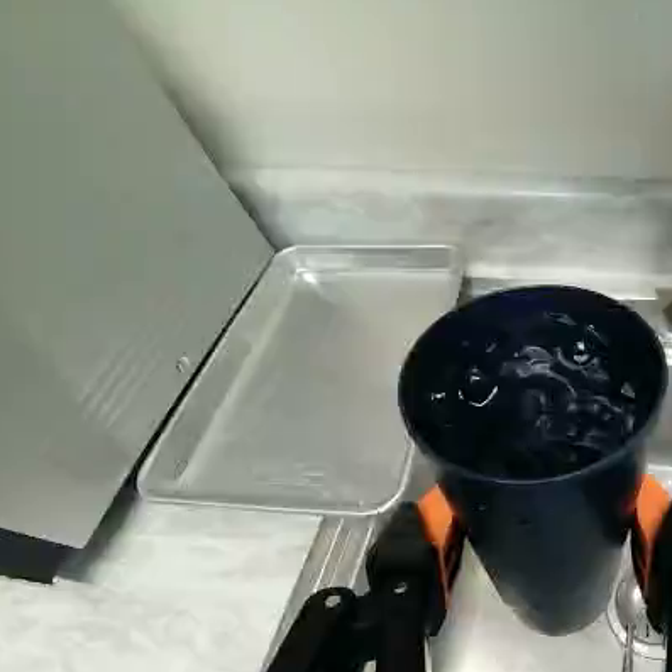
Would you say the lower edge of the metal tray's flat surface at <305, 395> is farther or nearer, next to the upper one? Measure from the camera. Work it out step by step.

Normal (right, down, forward): x=-0.41, y=-0.65, z=-0.64
Result: Nearer

